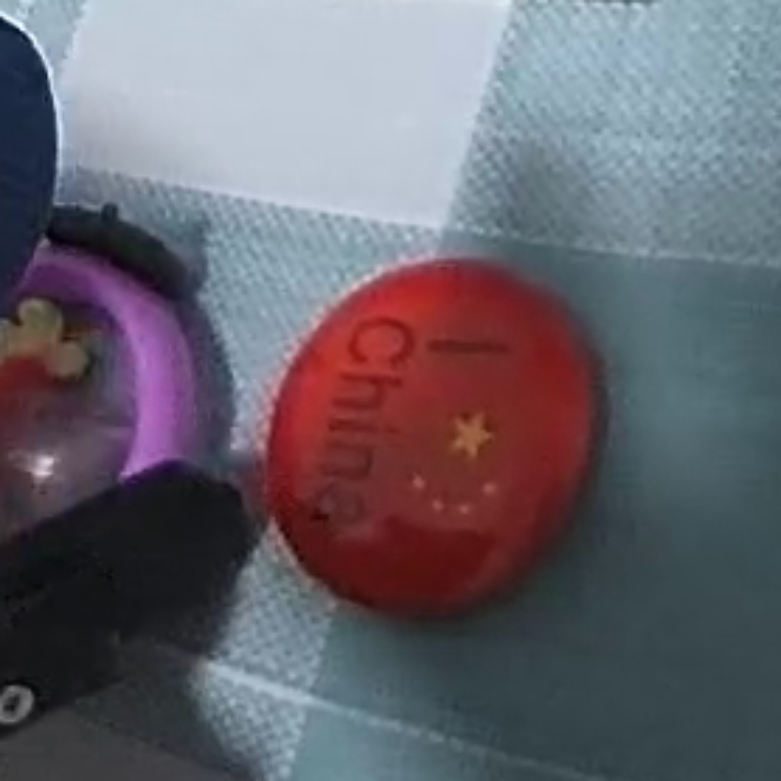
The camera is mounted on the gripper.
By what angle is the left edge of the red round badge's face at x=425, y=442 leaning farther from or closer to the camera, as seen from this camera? 33 deg farther from the camera
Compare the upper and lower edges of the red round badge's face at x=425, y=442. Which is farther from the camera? the upper edge
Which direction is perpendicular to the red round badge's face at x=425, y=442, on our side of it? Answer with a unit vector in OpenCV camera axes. (-0.53, -0.30, -0.79)
